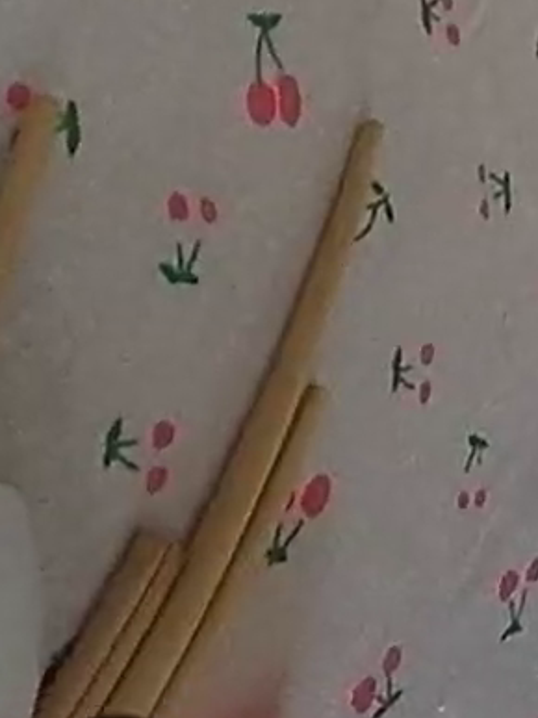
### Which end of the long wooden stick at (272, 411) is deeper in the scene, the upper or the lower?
upper

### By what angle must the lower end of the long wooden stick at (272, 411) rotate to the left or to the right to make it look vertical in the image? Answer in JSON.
{"turn": "right", "degrees": 22}

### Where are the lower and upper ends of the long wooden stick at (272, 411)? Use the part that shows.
(138, 689) and (371, 119)

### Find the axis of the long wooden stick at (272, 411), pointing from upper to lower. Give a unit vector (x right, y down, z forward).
[-0.35, 0.87, -0.35]

